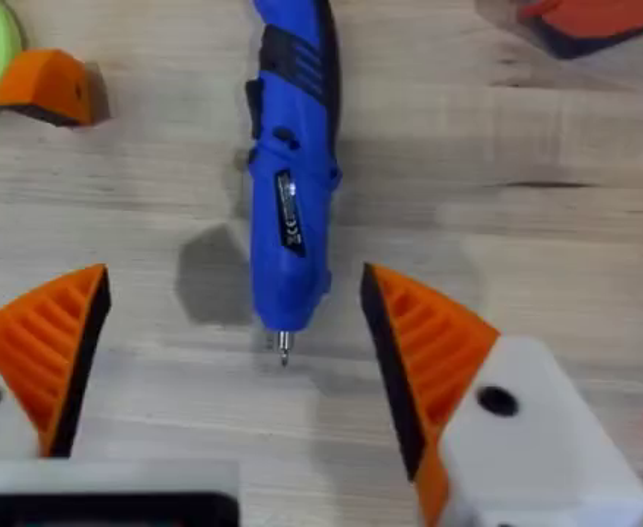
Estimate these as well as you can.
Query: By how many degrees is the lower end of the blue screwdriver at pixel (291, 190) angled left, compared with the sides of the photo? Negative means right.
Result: 2
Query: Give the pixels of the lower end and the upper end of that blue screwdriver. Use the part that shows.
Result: (286, 365) and (296, 0)
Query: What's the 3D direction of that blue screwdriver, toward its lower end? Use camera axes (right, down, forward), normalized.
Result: [-0.04, 1.00, 0.09]
